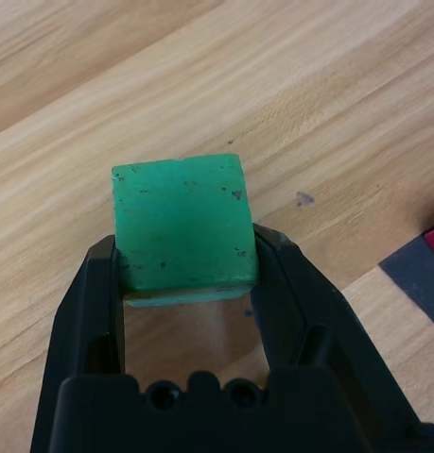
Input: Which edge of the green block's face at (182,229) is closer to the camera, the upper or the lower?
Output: The lower edge.
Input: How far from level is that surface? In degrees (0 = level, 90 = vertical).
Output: 1 deg.
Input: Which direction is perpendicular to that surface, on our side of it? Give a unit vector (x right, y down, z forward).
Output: (0.11, -0.30, -0.95)
